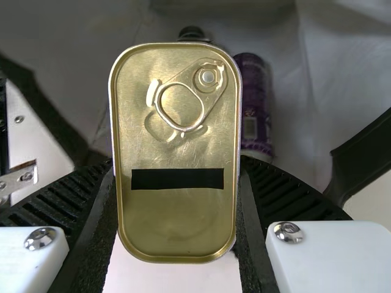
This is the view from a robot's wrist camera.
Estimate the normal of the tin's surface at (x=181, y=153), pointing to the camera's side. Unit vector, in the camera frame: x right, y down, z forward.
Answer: (0.00, 0.17, -0.98)
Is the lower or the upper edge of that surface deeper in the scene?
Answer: lower
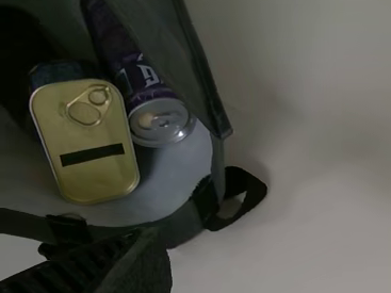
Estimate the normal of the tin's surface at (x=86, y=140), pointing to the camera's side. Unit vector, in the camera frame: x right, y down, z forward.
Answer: (0.28, 0.39, -0.88)
